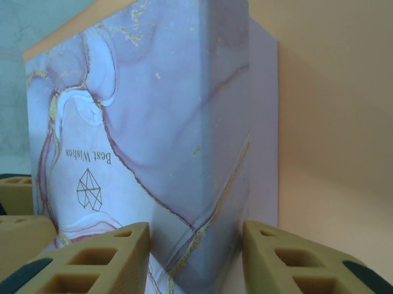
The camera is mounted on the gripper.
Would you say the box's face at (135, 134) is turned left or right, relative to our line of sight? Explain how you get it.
Normal (right, down, forward): [-0.62, 0.07, -0.78]
Result: Left
